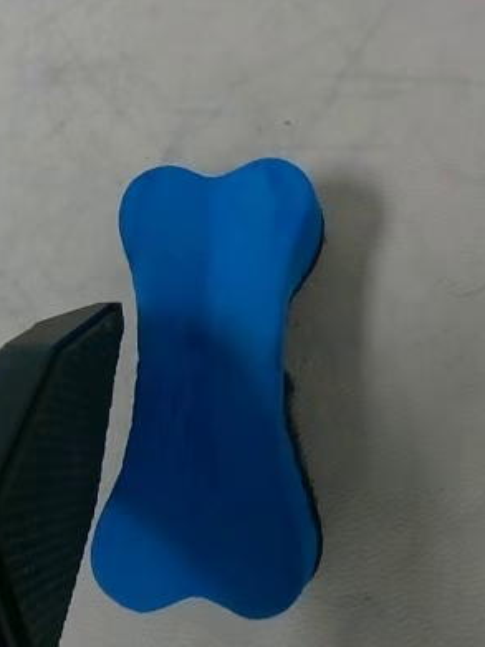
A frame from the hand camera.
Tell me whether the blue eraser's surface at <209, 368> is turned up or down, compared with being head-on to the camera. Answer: Up.
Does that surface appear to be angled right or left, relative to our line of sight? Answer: Left.
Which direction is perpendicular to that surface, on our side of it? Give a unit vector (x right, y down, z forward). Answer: x=-0.12, y=-0.28, z=-0.95
